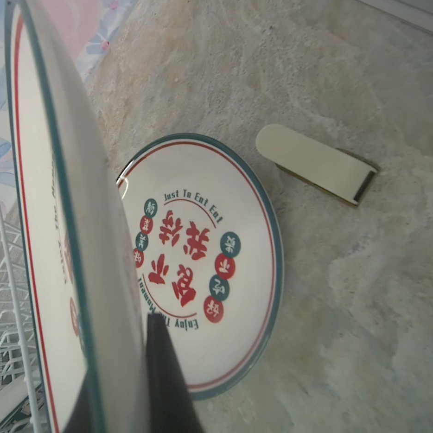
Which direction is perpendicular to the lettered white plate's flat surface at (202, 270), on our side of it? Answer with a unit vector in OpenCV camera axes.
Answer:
[-0.55, -0.10, -0.83]
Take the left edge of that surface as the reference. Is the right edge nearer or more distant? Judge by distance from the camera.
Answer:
nearer
